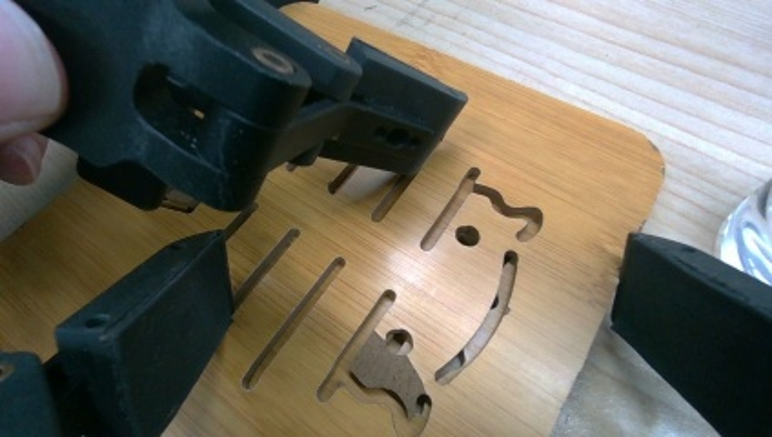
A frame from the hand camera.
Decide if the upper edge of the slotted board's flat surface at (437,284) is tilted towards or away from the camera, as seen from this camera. Away from the camera
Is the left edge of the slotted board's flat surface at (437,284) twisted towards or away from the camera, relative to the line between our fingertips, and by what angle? Away from the camera by 4 degrees
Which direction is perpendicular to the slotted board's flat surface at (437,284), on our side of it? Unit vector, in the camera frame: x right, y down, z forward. [-0.07, -0.42, -0.90]
